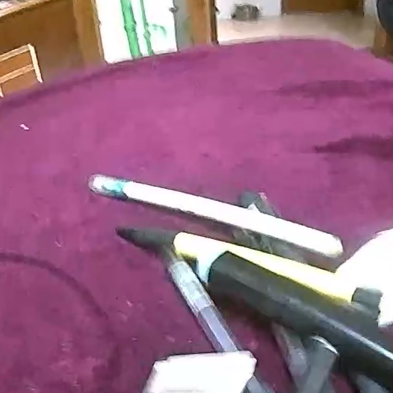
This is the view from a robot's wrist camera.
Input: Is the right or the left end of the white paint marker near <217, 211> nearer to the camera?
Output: right
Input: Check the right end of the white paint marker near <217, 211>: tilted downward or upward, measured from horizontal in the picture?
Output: down
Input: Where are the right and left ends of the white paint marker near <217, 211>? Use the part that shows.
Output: <343, 250> and <89, 183>
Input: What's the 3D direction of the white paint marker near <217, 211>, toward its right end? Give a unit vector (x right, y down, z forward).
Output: [0.75, 0.20, -0.63]
